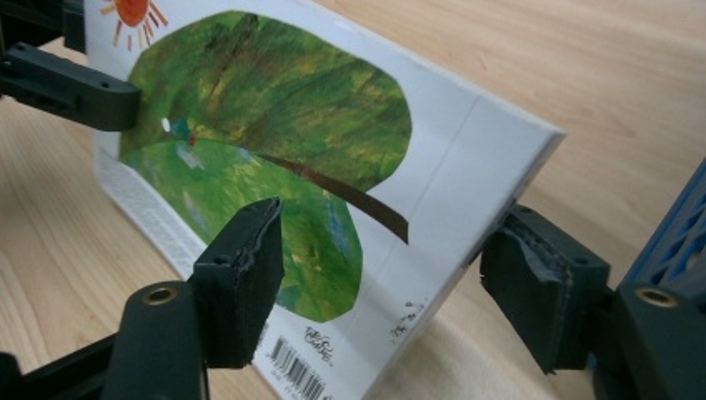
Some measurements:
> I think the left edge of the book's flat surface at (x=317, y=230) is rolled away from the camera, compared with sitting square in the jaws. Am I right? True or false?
true
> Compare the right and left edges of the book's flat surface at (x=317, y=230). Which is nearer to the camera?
the right edge
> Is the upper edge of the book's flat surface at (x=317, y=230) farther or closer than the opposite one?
closer
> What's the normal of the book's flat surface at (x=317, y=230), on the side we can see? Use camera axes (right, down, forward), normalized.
x=-0.55, y=0.23, z=-0.80
